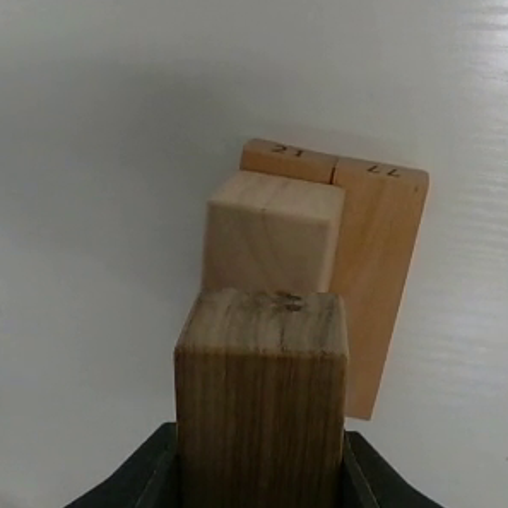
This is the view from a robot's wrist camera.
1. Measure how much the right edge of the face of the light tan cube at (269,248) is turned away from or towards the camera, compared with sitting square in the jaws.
Towards by 11 degrees
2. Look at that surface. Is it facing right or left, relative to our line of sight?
Left
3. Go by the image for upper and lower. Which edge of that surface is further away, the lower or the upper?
Lower
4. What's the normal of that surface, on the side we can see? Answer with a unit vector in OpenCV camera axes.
(-0.19, 0.35, -0.91)
